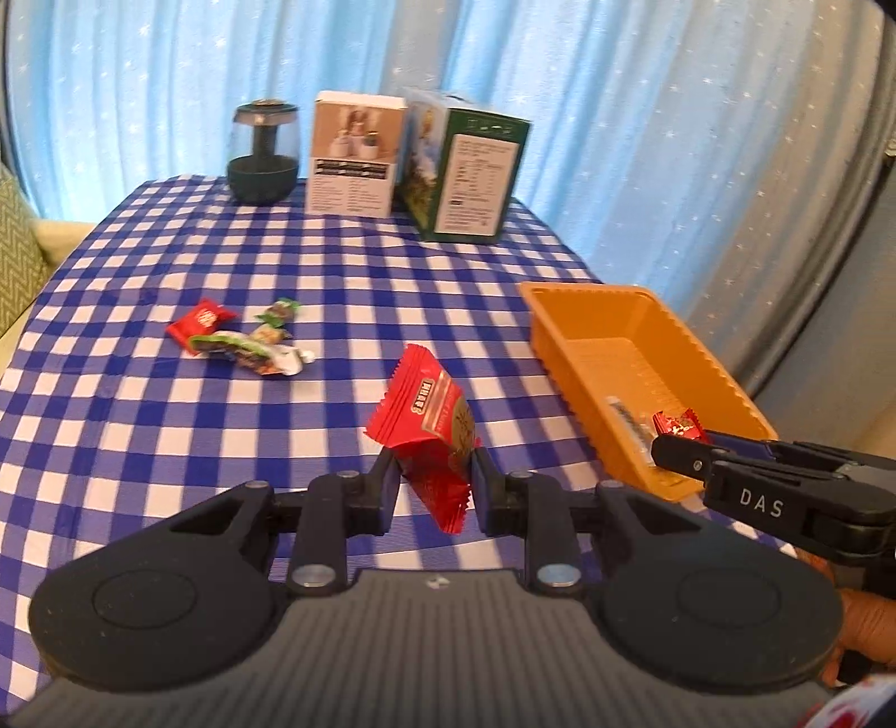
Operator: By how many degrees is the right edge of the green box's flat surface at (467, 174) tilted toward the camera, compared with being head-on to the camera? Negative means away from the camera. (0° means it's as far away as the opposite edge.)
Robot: -20
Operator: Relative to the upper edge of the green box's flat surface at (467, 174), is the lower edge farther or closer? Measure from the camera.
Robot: farther
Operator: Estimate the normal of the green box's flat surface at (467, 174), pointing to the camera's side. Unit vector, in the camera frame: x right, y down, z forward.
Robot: [0.29, 0.68, -0.67]
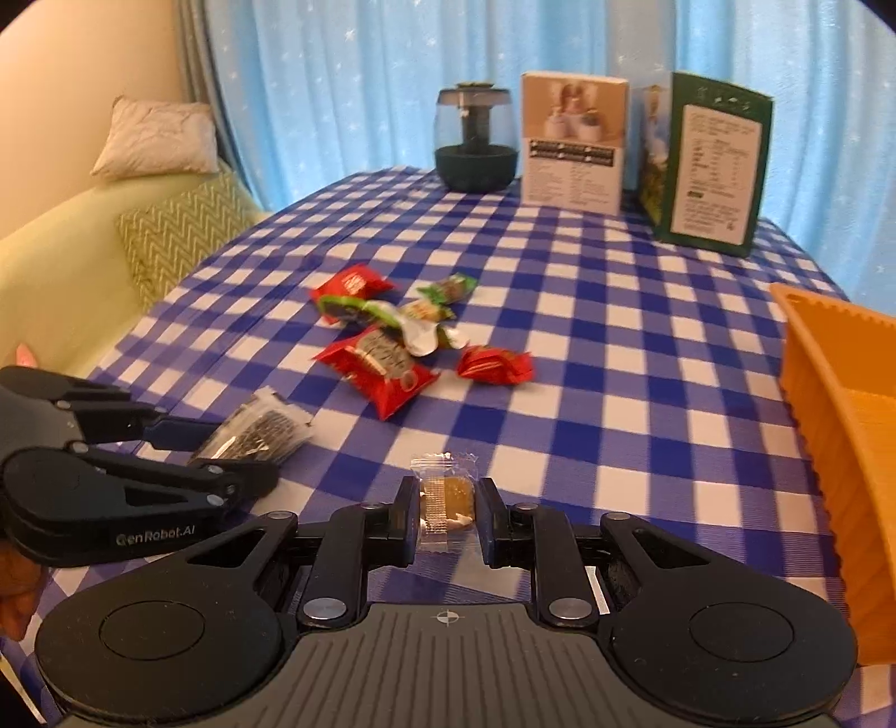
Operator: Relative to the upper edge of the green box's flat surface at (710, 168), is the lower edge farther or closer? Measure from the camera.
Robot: farther
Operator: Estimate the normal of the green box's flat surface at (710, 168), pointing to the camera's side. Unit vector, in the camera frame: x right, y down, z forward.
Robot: [-0.25, 0.61, -0.75]
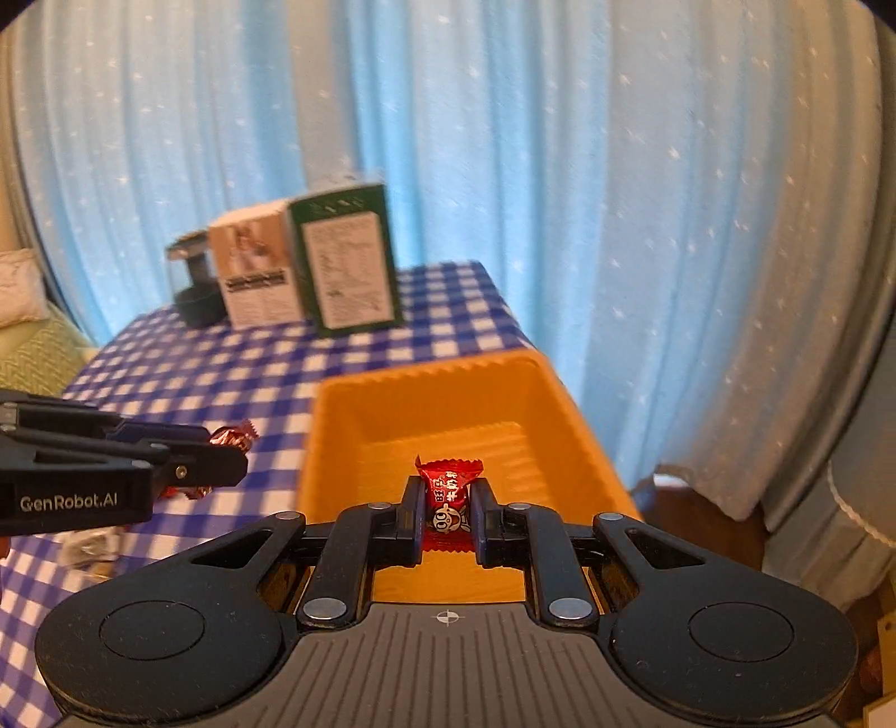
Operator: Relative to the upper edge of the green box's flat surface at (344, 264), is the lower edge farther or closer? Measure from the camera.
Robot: farther
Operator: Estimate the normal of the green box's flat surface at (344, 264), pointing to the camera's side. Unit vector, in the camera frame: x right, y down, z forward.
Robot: [0.14, 0.52, -0.85]
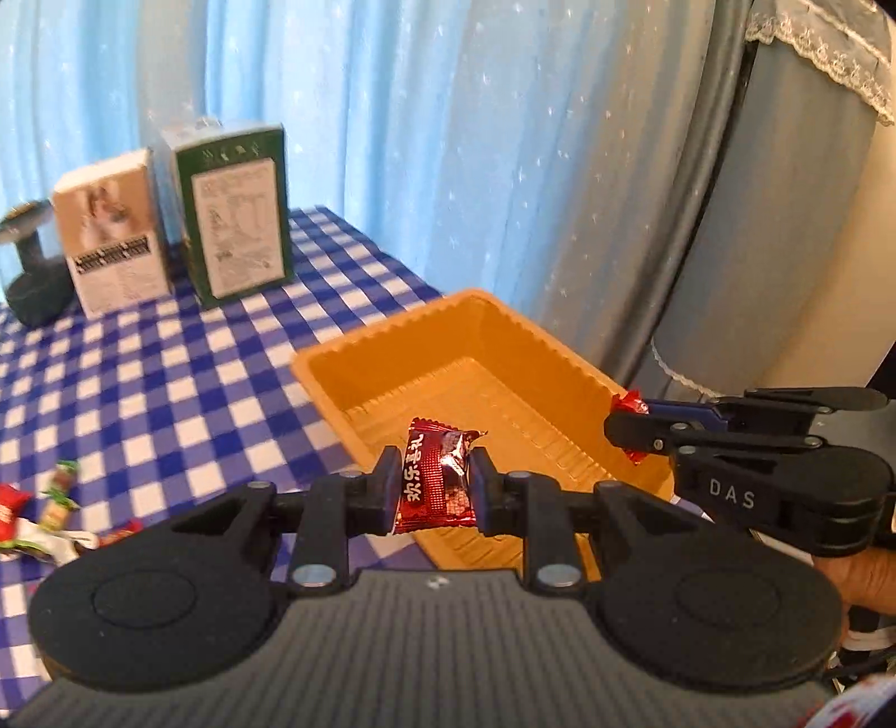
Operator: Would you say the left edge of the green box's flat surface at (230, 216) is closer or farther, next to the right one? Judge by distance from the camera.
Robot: closer
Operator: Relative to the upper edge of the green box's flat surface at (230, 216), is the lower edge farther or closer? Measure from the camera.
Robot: farther
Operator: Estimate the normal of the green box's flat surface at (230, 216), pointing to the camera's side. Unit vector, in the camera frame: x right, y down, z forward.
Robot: [0.63, 0.56, -0.54]
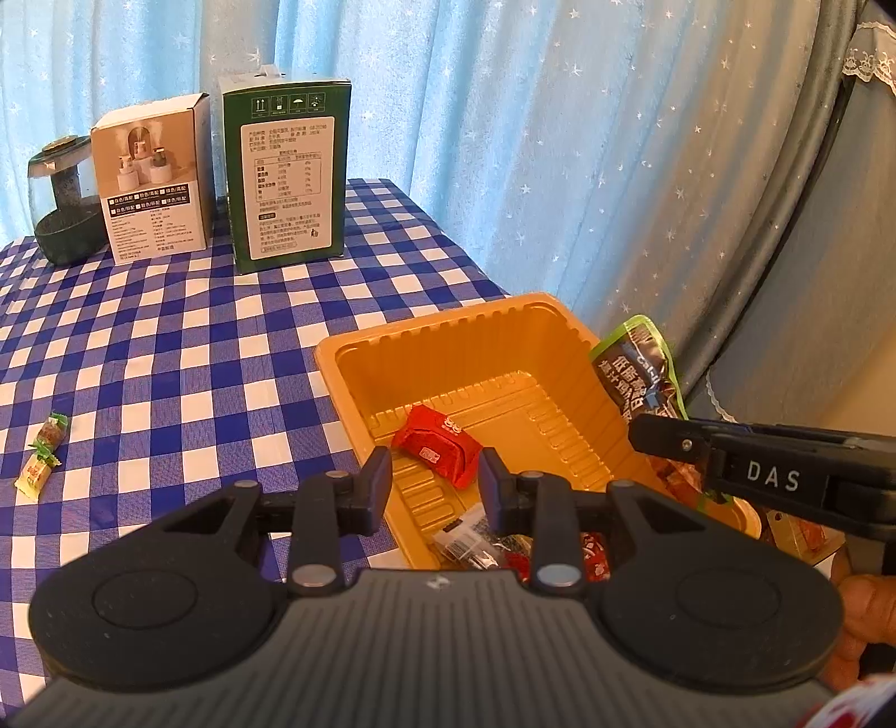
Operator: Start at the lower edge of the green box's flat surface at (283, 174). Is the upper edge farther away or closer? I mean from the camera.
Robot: closer
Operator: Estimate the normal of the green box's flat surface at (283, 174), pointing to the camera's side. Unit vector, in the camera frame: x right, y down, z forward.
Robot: [0.47, 0.66, -0.59]
